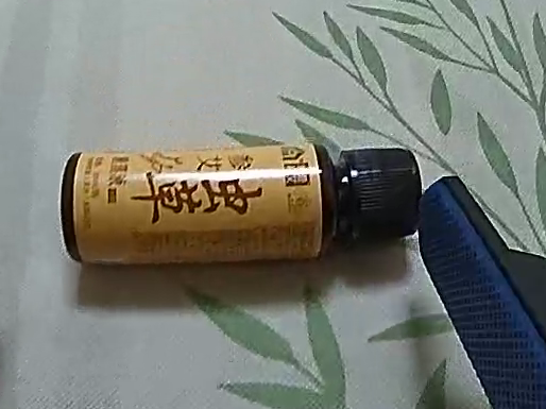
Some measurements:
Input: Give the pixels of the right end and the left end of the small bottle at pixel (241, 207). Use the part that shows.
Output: (421, 192) and (61, 211)
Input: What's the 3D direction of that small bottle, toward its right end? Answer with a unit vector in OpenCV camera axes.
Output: (0.99, -0.06, 0.09)
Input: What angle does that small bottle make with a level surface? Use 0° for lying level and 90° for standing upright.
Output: 3 degrees
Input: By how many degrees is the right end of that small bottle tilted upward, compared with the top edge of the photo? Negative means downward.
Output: 3
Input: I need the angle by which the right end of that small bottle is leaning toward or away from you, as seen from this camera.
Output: Away by 3 degrees
